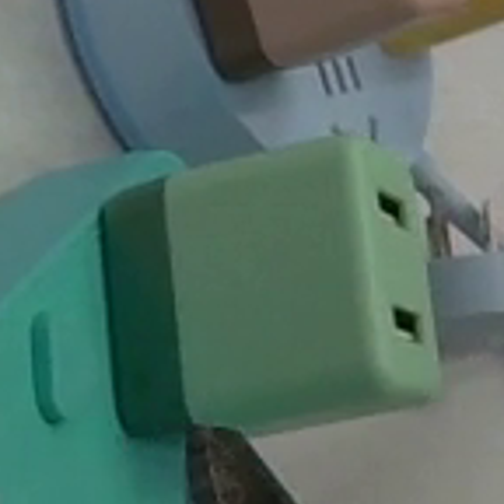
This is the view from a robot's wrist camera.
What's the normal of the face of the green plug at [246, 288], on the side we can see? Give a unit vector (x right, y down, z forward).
(-0.36, -0.13, -0.92)

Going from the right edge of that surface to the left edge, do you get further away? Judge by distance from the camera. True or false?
true

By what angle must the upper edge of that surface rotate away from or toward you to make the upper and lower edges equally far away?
turn it 7 degrees toward me

